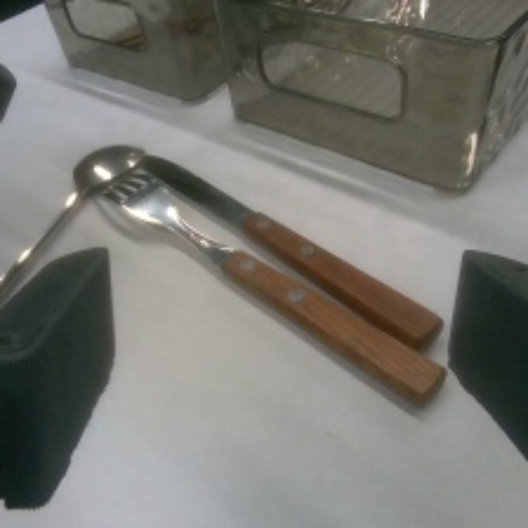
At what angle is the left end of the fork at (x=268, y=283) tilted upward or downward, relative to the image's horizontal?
33° up
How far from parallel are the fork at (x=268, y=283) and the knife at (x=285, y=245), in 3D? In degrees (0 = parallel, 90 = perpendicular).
2°
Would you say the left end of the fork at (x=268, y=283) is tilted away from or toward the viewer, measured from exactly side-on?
away
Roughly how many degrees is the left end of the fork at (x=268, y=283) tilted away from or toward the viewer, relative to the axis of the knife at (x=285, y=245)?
2° toward
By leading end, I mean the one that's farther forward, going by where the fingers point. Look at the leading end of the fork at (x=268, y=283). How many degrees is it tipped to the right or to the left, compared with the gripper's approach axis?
43° left
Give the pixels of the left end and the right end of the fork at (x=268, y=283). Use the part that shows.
(x=112, y=181) and (x=435, y=393)
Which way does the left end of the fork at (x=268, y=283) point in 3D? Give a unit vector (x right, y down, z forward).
x=-0.71, y=-0.44, z=0.55
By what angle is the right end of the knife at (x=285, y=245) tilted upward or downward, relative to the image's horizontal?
32° down
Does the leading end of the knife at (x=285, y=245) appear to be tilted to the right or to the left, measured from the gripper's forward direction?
left
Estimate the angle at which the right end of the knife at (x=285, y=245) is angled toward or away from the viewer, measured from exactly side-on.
39° toward
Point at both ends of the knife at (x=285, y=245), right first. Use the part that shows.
(x=434, y=337) and (x=143, y=157)
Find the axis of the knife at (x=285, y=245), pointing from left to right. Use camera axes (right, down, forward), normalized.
x=0.68, y=0.46, z=-0.58
